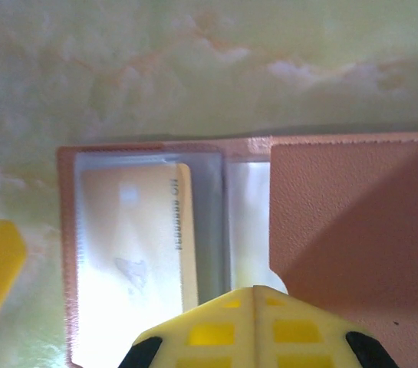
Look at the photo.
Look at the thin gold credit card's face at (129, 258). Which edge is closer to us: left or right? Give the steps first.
Normal (right, down, forward): [-0.53, 0.12, -0.84]
Result: the right edge

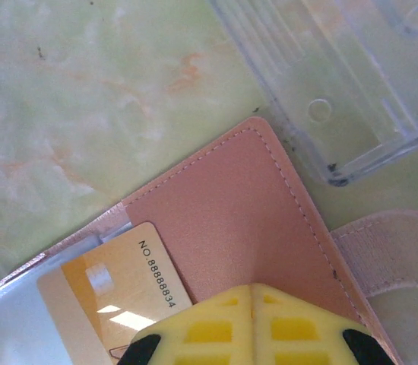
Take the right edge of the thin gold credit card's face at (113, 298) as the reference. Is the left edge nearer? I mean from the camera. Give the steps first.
Normal (right, down, forward): [-0.37, 0.01, -0.93]
Result: no

